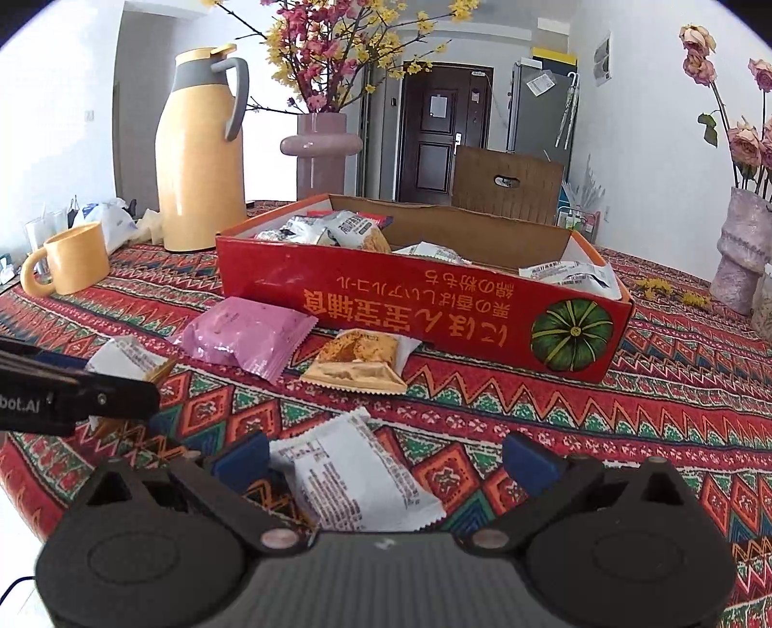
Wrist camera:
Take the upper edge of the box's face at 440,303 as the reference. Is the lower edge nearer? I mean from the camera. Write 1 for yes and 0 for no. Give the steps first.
Normal (right, down, forward): x=-0.29, y=0.48, z=-0.83
Result: 0
